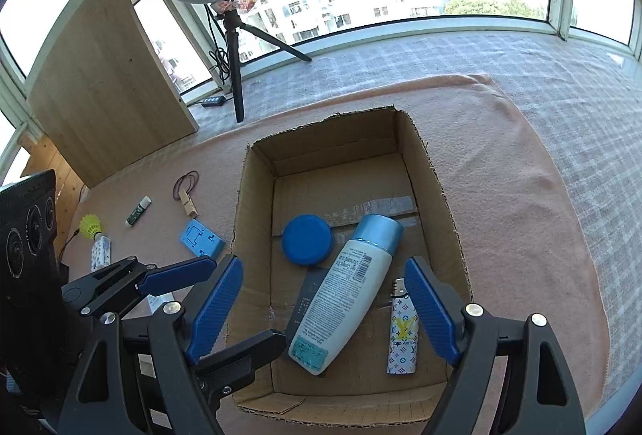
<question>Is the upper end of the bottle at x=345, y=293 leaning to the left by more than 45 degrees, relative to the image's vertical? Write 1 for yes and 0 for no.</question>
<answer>0</answer>
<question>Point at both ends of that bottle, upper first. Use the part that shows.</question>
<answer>x=387, y=216 and x=299, y=367</answer>
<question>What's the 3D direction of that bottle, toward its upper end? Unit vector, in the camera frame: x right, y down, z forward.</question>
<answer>x=0.51, y=-0.81, z=0.29</answer>
